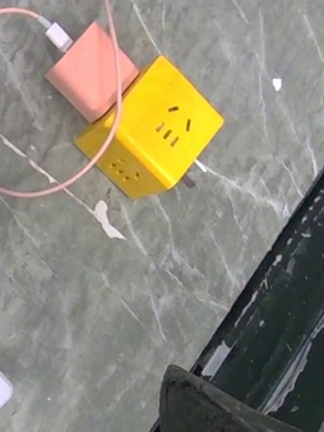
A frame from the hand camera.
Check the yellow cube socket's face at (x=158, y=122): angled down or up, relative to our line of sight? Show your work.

Normal (right, down, forward): [0.46, -0.11, -0.88]
Result: Up

